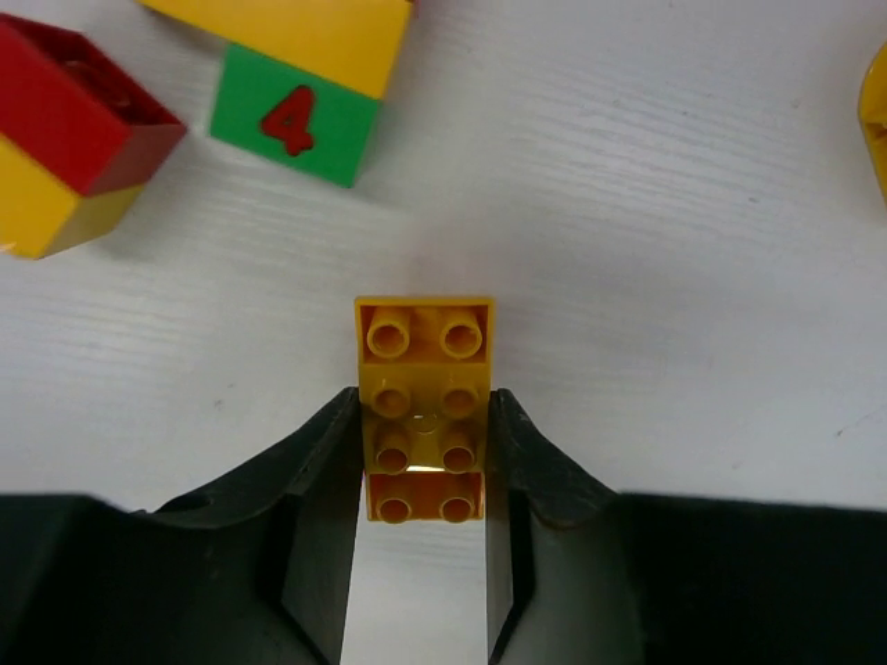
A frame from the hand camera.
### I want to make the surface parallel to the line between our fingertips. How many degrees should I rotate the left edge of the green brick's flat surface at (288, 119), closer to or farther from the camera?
Turn it 3 deg farther from the camera

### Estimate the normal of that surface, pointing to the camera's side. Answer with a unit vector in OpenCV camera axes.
[0.05, 0.40, -0.92]

